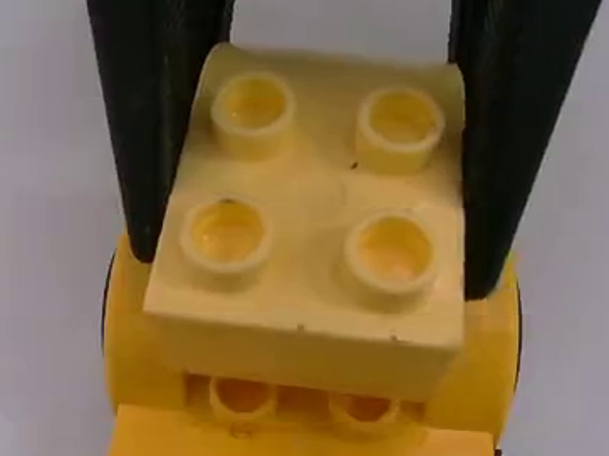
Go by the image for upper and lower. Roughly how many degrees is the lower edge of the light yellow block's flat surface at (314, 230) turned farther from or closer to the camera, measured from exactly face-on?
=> Closer by 26°.
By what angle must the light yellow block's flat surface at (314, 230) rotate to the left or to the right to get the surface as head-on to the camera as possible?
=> Turn it left by 1°.
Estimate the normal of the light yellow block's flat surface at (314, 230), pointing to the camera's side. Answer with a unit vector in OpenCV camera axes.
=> (0.00, -0.44, -0.90)
